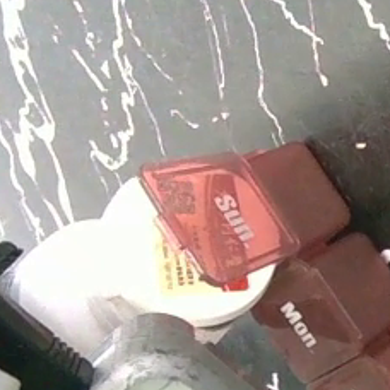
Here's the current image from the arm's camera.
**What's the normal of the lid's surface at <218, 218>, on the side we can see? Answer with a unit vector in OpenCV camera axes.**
[0.21, -0.43, -0.88]

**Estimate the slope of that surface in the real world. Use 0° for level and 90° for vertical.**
87°.

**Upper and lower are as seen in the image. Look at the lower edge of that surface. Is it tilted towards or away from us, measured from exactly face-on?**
Towards.

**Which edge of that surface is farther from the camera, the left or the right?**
Right.

